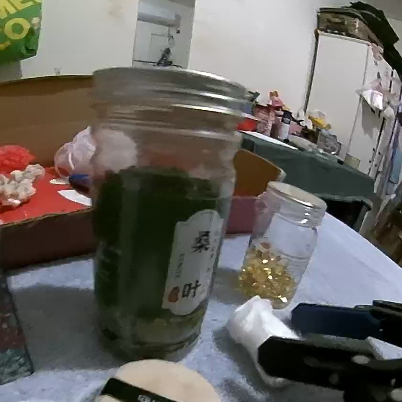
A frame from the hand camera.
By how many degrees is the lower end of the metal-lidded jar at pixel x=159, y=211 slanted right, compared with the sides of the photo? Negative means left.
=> -5
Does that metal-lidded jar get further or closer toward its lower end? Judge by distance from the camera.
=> further
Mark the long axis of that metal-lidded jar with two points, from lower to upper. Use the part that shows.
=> x=144, y=358 and x=170, y=68
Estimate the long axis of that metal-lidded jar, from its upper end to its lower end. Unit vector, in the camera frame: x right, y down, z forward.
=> (-0.15, 0.95, 0.26)
